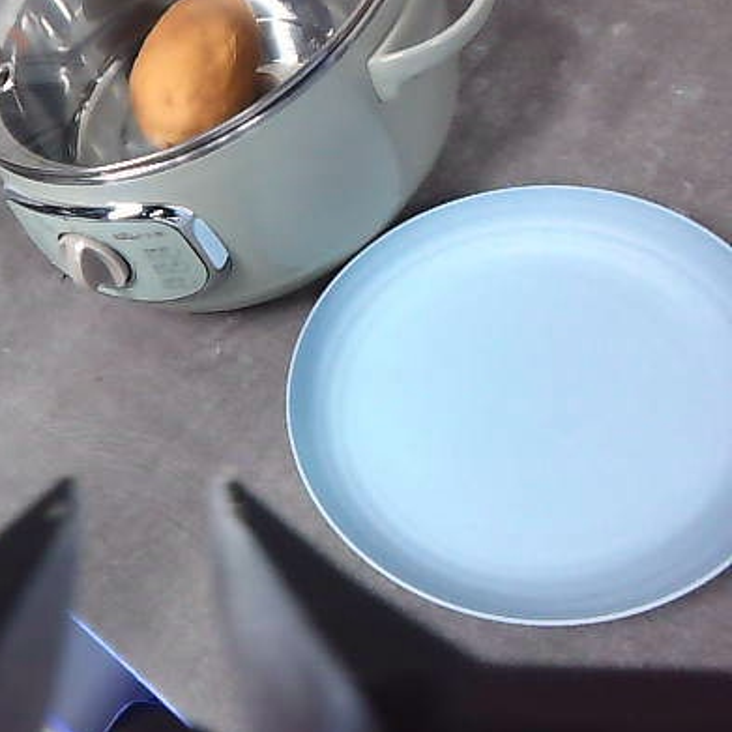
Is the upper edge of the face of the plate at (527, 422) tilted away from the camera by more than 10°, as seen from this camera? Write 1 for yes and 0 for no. 1
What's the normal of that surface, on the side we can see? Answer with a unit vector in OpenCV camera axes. [-0.21, -0.44, -0.87]
